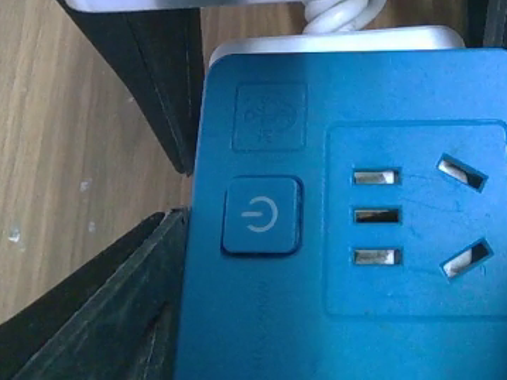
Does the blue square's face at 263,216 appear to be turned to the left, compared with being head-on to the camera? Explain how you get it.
Normal (right, down, forward): x=-0.25, y=-0.25, z=-0.93
Result: Yep
